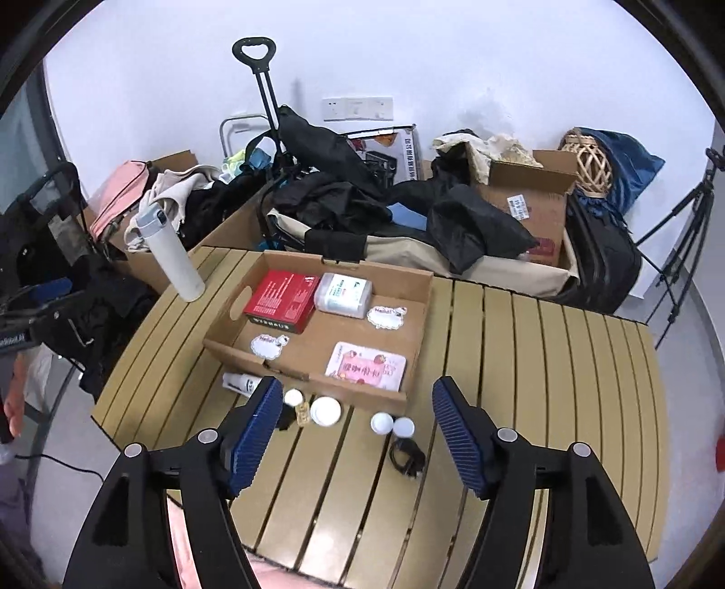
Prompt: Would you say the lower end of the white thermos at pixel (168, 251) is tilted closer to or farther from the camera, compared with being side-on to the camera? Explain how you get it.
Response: Ends: lower (197, 299); upper (141, 201)
Axis, upper to lower (right, down, forward): x=0.05, y=0.67, z=0.74
Result: Farther from the camera

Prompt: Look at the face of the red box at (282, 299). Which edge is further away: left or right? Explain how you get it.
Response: Normal (right, down, forward): x=-0.07, y=-0.64, z=-0.77
Result: The left edge

